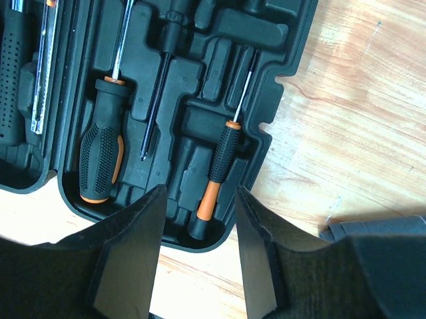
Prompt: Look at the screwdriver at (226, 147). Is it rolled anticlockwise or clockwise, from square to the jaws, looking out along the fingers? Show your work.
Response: Ends: upper (257, 51); lower (197, 239)
Axis, lower to upper (right, down, forward): [0.29, -0.93, -0.22]
Fingers: [0.00, -0.77, 0.64]
Result: clockwise

